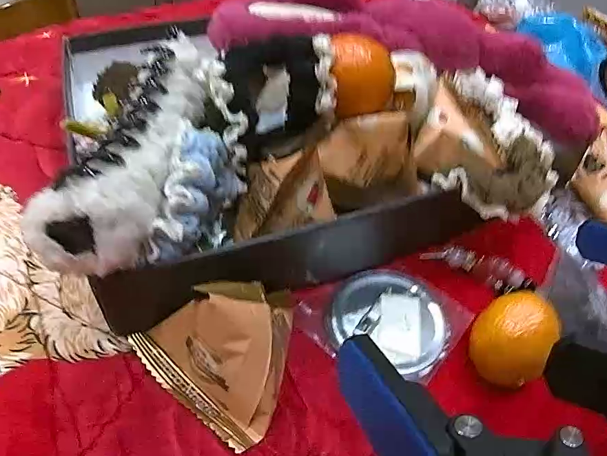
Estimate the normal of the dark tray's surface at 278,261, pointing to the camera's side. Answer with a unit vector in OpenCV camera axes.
x=0.44, y=0.71, z=-0.55

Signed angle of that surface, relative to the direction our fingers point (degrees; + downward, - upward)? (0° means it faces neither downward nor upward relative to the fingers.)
29

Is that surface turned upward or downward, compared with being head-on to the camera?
Downward

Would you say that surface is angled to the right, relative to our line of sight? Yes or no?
Yes

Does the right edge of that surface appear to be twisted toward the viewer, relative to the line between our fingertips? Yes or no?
No

